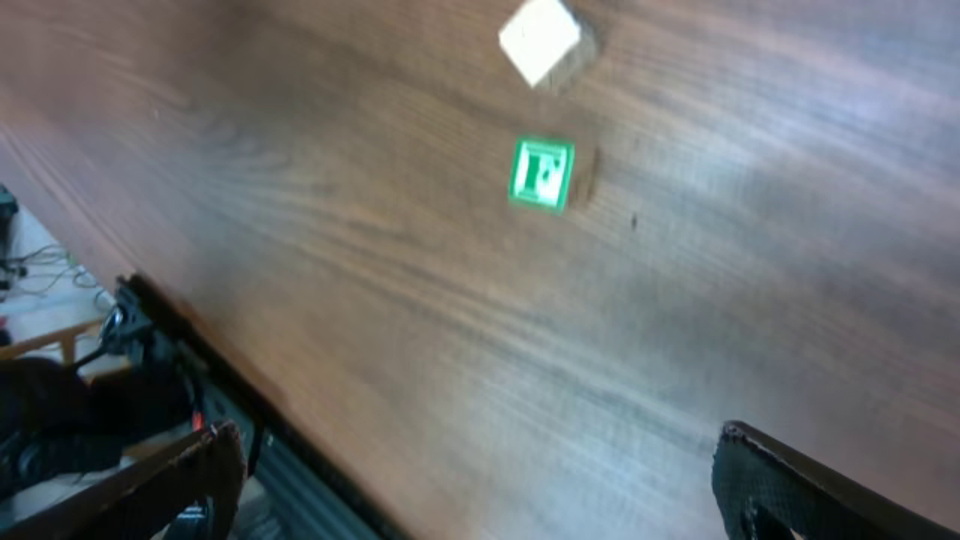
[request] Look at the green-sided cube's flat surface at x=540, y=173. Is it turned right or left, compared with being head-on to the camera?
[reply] left
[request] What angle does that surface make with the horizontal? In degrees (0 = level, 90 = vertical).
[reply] 3 degrees
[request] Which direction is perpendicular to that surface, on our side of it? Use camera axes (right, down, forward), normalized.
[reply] [-0.55, 0.19, -0.82]
